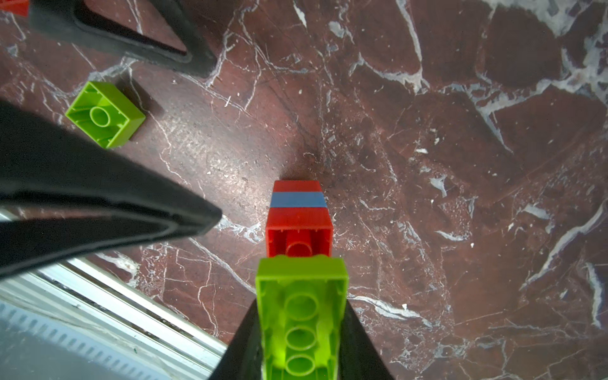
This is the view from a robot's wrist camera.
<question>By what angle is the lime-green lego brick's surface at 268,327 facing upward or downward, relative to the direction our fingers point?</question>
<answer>6 deg upward</answer>
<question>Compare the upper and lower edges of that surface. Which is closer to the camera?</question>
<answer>the upper edge</answer>
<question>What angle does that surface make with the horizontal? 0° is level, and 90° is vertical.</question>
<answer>3 deg</answer>
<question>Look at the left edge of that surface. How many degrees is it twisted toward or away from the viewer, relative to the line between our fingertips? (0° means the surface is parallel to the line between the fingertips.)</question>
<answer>0 deg</answer>
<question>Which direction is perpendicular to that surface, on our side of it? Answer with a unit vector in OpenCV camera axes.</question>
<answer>[0.01, 0.36, -0.93]</answer>
